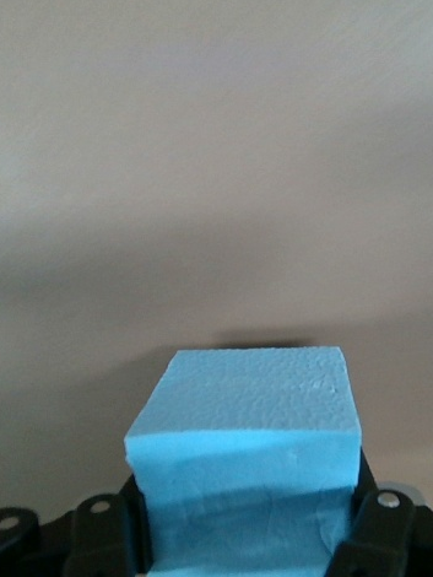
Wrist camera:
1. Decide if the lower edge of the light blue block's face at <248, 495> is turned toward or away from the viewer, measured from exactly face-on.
away
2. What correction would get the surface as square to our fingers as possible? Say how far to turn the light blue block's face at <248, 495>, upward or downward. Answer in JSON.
{"turn": "up", "degrees": 5}
